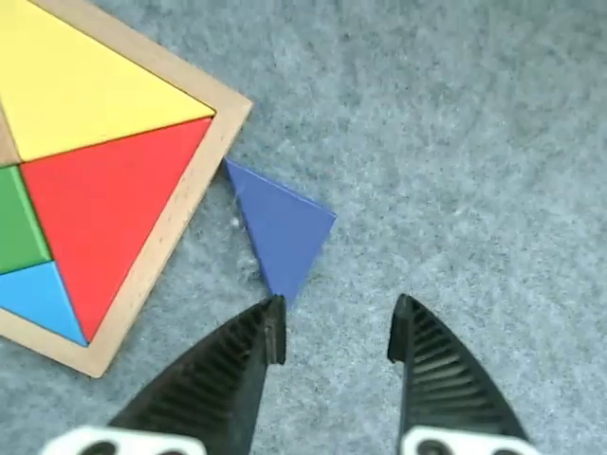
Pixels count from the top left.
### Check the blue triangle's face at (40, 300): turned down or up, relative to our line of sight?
Down.

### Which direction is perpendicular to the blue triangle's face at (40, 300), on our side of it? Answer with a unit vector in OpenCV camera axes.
[0.10, 0.15, -0.98]

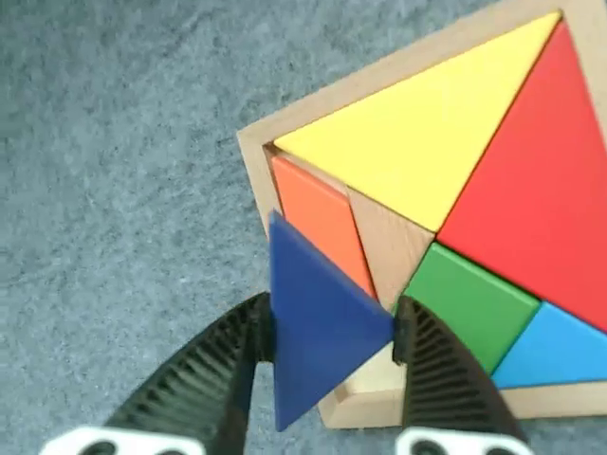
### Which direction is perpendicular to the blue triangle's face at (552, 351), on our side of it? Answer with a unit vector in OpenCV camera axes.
[-0.49, 0.11, -0.86]

